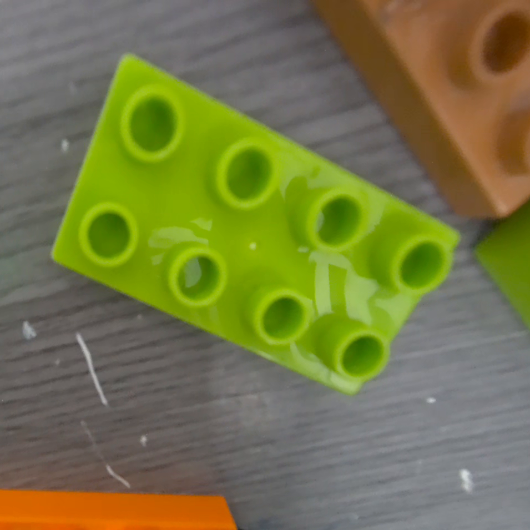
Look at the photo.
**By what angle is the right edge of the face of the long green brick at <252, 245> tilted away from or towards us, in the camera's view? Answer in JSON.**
{"direction": "away", "degrees": 19}

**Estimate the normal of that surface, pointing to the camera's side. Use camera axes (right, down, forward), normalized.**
[0.34, 0.15, -0.93]

